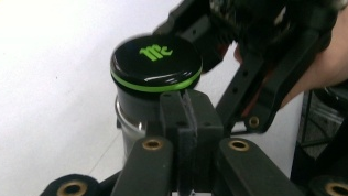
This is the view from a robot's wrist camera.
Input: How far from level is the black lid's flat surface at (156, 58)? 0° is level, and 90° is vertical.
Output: 3°
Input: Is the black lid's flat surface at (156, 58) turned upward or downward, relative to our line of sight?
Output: upward
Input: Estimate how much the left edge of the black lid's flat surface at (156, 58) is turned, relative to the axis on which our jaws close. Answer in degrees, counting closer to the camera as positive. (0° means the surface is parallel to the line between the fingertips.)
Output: 6
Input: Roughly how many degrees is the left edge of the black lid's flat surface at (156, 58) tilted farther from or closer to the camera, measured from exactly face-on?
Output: 6° closer to the camera
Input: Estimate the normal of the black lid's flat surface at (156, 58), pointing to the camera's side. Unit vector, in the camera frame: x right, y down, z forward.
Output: x=0.12, y=-0.66, z=-0.74
